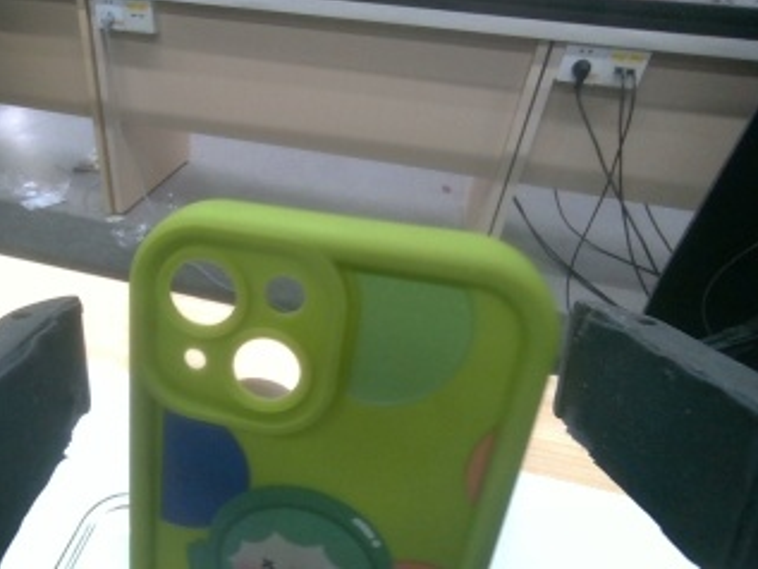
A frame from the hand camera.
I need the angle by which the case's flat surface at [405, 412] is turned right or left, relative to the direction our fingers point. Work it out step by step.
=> Normal (right, down, forward): x=0.08, y=0.29, z=-0.95
Fingers: x=-0.20, y=-0.31, z=0.93
Result: 7° left
